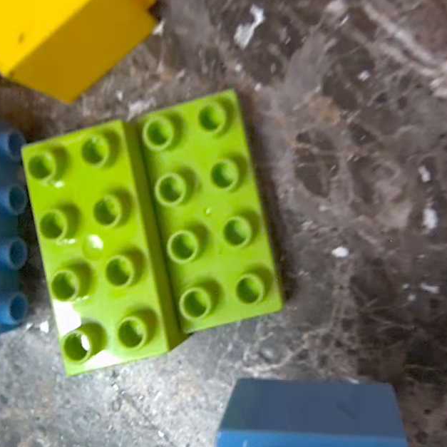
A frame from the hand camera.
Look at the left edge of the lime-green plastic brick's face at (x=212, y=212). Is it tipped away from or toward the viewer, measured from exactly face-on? Away
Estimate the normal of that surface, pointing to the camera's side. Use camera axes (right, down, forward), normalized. [-0.24, 0.00, -0.97]
